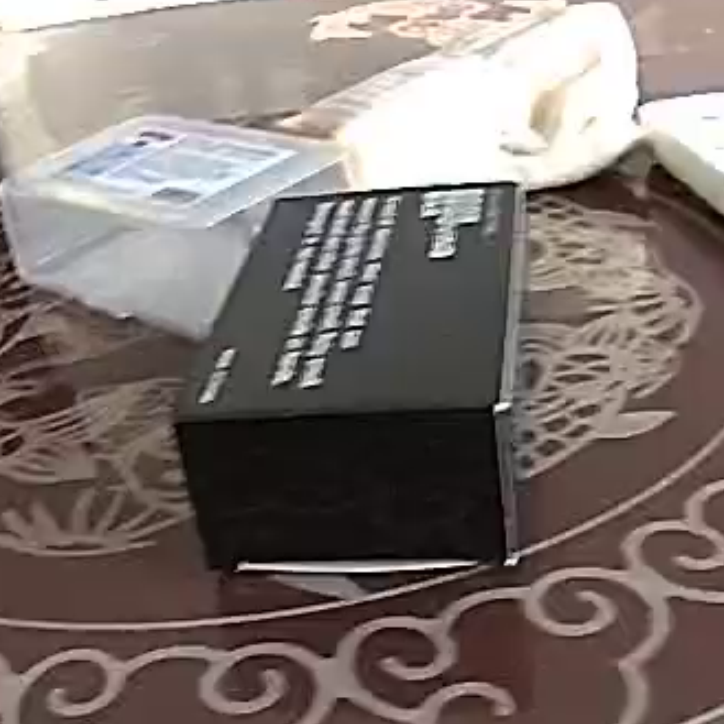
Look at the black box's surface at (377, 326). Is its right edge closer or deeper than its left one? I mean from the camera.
Closer.
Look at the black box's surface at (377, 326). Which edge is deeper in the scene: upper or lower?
Upper.
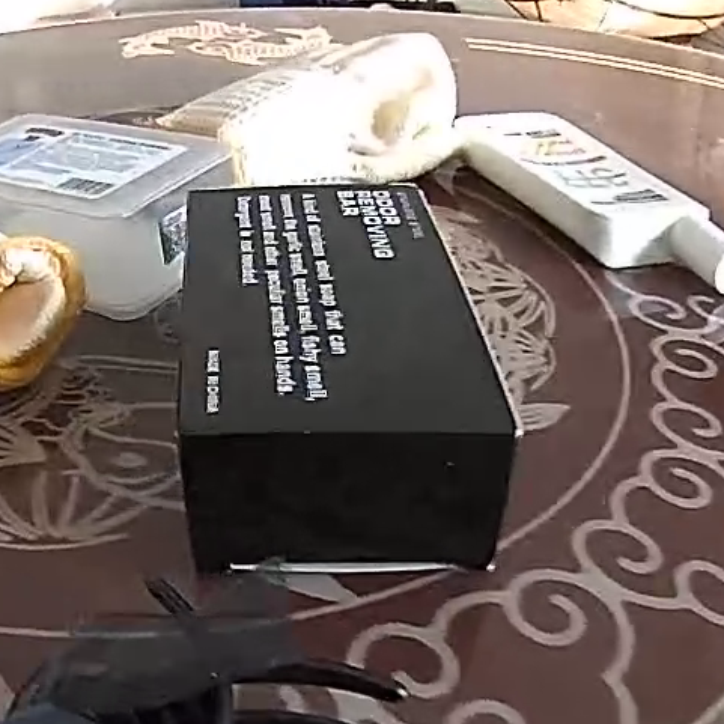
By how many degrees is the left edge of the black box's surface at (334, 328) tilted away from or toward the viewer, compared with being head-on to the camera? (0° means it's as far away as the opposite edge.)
Toward by 2°.
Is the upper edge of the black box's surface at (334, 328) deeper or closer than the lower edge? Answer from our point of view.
Deeper.
